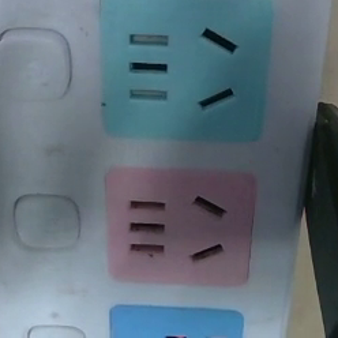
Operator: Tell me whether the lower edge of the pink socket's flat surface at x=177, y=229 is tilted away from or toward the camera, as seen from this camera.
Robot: away from the camera
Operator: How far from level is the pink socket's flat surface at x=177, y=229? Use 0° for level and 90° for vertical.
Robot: 3°
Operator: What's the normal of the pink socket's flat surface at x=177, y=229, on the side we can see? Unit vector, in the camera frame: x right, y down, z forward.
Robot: [-0.03, 0.56, -0.83]
